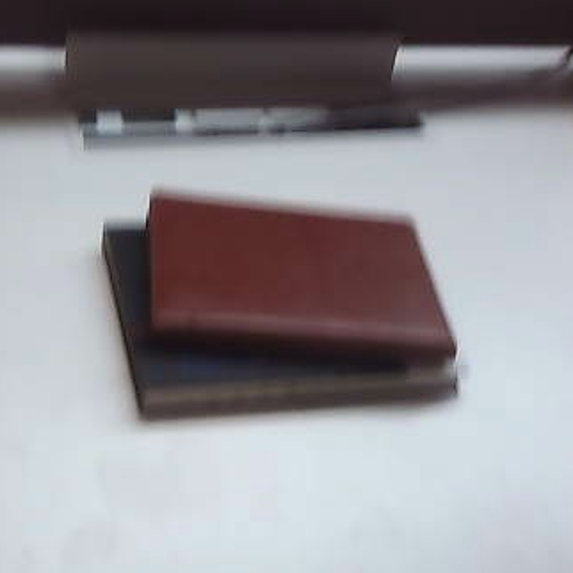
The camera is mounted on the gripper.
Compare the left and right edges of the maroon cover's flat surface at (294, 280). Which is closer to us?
Left

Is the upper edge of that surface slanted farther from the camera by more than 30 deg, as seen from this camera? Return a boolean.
True

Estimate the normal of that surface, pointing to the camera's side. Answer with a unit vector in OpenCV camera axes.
[0.24, -0.73, -0.64]

